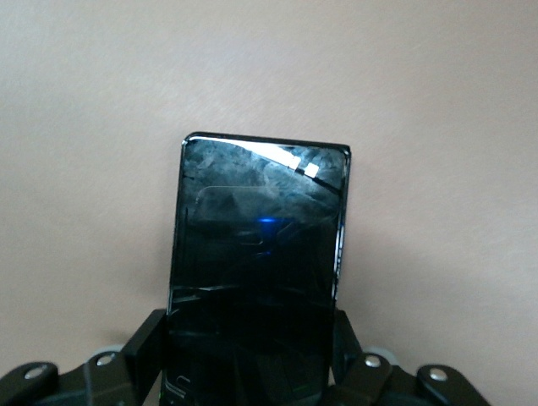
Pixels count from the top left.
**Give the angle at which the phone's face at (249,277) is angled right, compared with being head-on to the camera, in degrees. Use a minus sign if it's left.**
-5

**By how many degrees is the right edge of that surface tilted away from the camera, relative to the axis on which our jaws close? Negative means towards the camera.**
-1

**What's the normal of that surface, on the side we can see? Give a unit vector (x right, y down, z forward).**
[-0.03, 0.01, -1.00]

